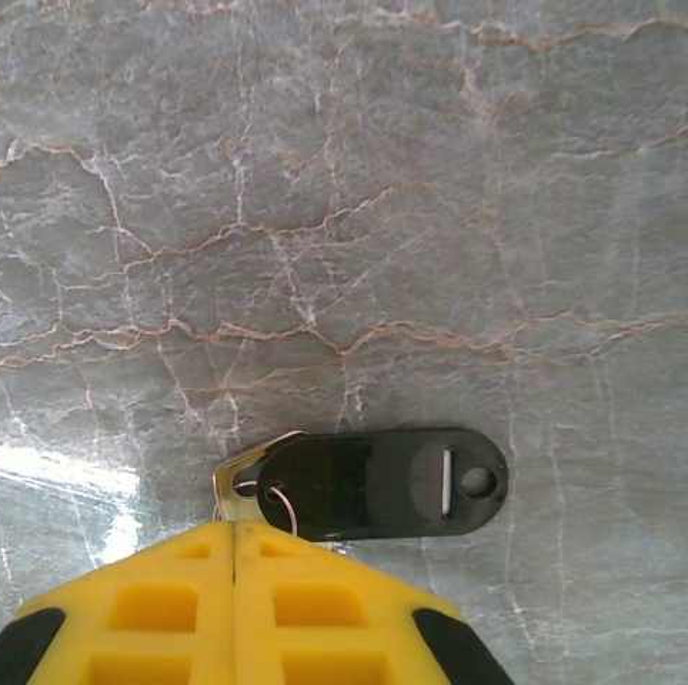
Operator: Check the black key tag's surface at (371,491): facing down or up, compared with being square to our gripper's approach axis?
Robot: Up
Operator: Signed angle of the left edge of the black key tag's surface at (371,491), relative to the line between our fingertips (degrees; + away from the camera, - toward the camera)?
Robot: 0
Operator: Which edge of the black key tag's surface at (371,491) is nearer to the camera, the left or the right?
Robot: Left
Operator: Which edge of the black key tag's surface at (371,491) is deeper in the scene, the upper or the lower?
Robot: Lower
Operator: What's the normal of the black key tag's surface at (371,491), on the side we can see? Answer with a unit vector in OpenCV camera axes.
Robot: x=0.18, y=0.14, z=-0.97
